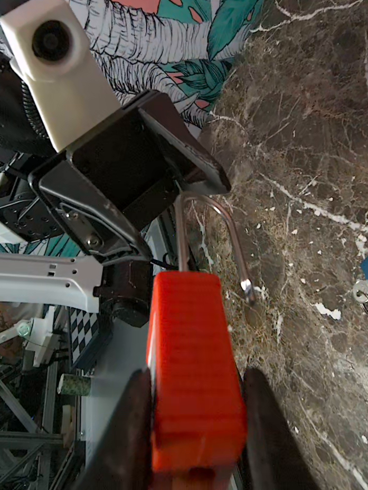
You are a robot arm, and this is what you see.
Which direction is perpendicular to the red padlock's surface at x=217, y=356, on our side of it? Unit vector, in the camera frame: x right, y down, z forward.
[0.07, -0.78, -0.62]
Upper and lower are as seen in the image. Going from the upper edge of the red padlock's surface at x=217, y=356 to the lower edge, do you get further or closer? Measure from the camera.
closer
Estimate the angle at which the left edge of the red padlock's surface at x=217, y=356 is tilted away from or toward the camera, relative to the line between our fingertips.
5° toward
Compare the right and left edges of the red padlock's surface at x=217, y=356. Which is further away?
right
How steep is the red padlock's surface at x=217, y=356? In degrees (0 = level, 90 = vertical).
67°
